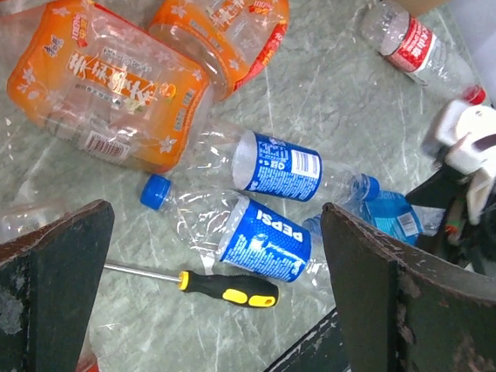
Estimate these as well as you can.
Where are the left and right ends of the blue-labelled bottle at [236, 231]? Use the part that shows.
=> [143, 188] and [333, 276]
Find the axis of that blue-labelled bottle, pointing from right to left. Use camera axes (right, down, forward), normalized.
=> [-0.90, -0.42, -0.12]
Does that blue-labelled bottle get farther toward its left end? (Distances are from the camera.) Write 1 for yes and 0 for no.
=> 0
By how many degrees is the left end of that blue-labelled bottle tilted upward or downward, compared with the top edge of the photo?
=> 25° upward.
